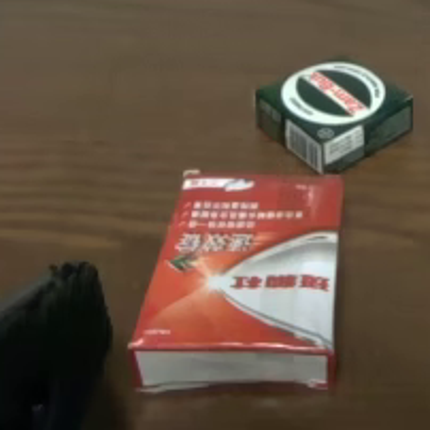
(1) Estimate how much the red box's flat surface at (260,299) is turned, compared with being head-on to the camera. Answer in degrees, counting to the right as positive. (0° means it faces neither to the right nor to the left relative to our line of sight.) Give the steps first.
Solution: Normal (right, down, forward): [-0.14, -0.68, -0.72]
Result: -8
